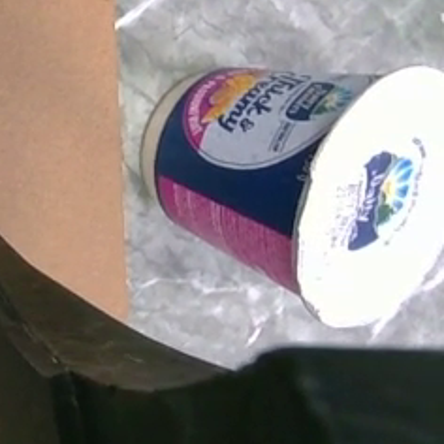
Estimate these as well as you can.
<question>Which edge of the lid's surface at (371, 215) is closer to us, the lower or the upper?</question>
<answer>The upper edge.</answer>
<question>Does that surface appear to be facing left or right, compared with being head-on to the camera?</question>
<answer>Right.</answer>
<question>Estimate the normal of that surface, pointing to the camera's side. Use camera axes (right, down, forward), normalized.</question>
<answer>x=0.76, y=0.34, z=-0.56</answer>
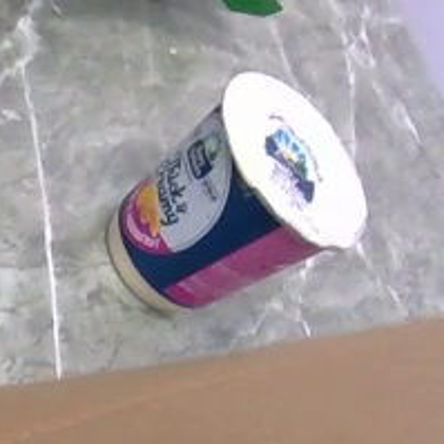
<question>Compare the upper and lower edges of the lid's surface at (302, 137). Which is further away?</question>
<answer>The upper edge.</answer>
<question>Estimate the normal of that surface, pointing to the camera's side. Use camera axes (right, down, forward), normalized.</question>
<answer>x=0.77, y=-0.48, z=-0.43</answer>
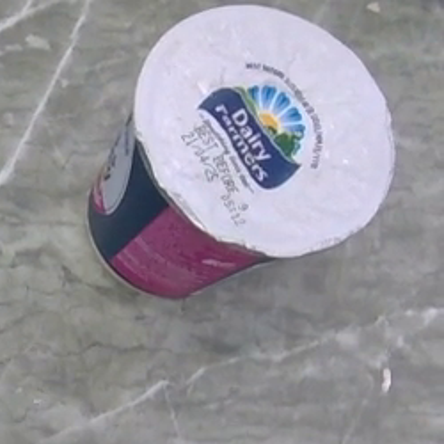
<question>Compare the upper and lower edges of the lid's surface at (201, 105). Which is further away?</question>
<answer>The upper edge.</answer>
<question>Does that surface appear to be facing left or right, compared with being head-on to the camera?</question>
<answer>Right.</answer>
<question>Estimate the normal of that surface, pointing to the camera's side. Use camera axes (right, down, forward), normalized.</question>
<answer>x=0.51, y=-0.38, z=-0.77</answer>
